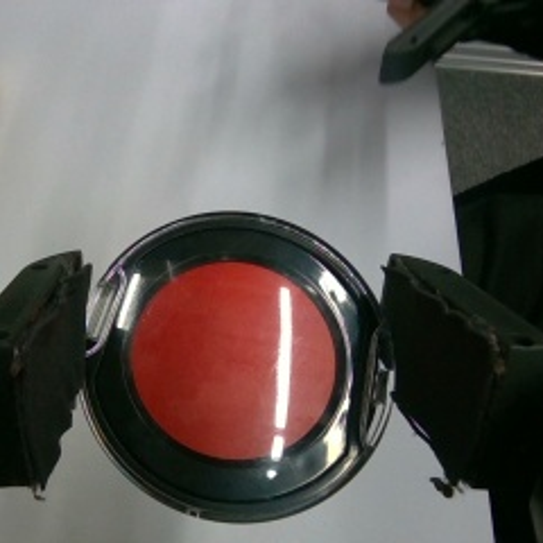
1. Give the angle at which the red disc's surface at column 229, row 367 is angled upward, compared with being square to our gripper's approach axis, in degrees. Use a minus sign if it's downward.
33
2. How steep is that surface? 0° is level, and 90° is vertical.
12°
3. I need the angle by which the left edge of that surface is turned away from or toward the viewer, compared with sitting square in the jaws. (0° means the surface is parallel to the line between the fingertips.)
1° toward
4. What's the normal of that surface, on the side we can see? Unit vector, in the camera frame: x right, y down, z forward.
(0.19, -0.24, -0.95)
